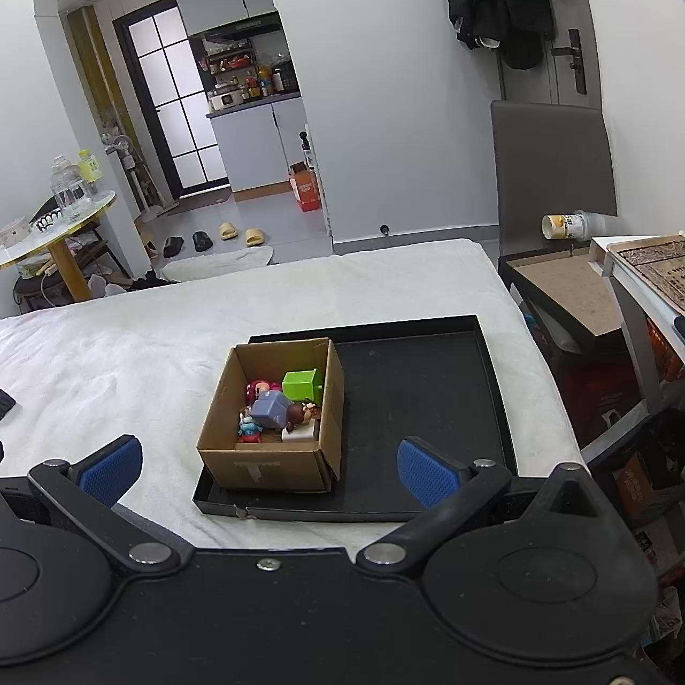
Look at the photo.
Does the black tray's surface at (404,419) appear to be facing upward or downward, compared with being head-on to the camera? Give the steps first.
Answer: Normal (right, down, forward): [-0.12, -0.76, -0.64]
Result: Upward
